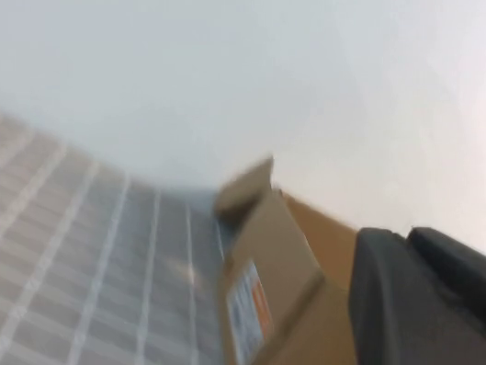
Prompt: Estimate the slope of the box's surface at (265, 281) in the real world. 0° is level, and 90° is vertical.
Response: 86 degrees

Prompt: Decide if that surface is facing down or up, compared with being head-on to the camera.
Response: up

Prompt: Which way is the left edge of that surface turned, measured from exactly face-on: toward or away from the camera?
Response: away

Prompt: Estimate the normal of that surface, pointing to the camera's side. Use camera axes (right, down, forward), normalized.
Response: x=-0.83, y=-0.50, z=-0.25

